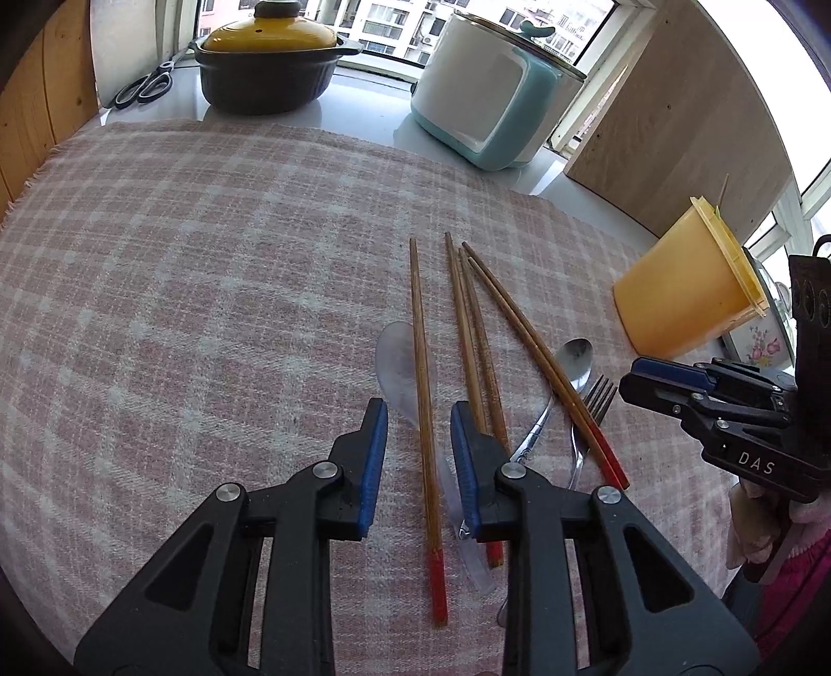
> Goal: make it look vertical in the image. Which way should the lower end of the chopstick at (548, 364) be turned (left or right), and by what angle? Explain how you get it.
Ends: lower (623, 490); upper (461, 244)
Result: Turn it left by 33 deg.
